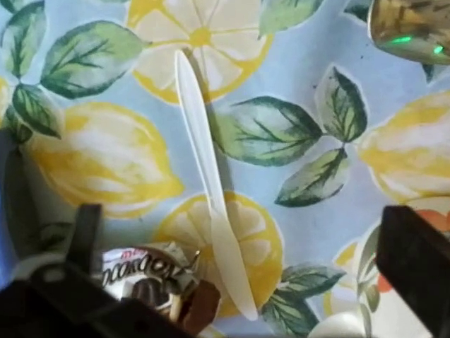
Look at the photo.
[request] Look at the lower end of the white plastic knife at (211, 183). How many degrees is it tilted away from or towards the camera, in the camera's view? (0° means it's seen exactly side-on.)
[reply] away by 18°
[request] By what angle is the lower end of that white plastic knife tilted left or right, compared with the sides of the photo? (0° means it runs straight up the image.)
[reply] right by 13°
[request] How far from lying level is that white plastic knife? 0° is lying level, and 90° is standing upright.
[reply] 0°
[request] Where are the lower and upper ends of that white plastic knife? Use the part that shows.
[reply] (243, 322) and (180, 49)
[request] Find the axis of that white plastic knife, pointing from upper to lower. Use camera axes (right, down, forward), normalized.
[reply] [0.21, 0.94, 0.26]
